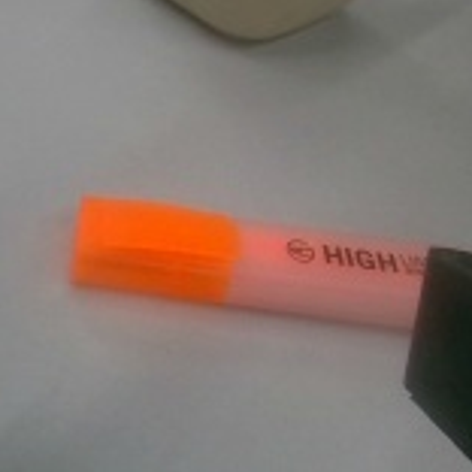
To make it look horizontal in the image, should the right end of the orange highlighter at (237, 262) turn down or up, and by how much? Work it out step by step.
Ends: right (421, 291); left (75, 237)
Result: turn it 9 degrees up
